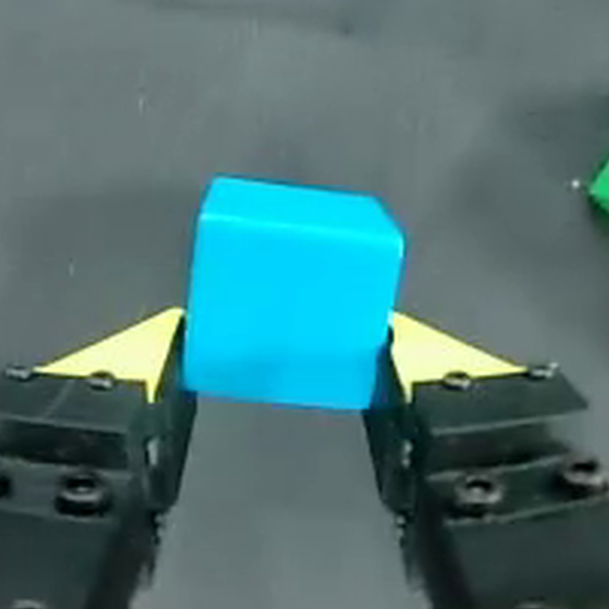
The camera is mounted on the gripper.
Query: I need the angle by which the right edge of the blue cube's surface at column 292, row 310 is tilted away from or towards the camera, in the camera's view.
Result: 2 degrees away
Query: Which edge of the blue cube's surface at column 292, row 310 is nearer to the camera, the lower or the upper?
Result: Upper
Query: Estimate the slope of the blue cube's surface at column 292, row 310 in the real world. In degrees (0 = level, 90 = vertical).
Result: 7 degrees
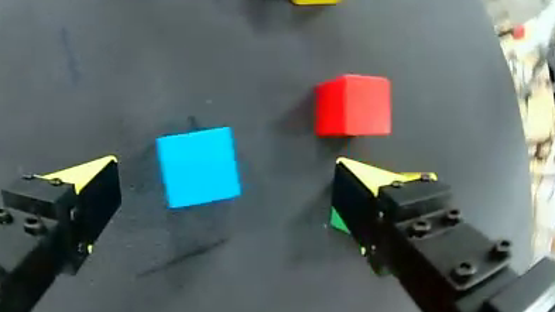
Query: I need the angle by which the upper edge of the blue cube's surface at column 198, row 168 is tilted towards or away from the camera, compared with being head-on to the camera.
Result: 6 degrees towards
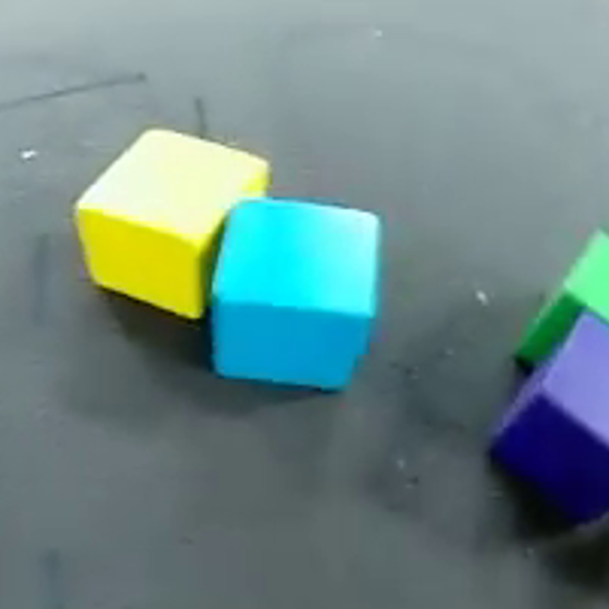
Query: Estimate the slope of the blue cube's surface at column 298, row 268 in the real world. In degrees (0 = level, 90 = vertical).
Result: 0 degrees
